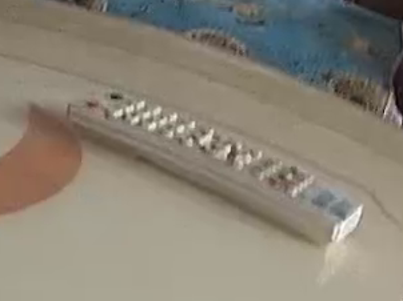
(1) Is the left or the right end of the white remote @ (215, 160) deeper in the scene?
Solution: The left end
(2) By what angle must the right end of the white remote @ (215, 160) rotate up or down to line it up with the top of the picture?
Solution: Turn it 25° up
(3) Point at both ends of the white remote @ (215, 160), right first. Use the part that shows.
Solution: (354, 232) and (70, 100)
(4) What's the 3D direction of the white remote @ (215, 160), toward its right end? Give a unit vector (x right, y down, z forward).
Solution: (0.87, 0.38, -0.31)
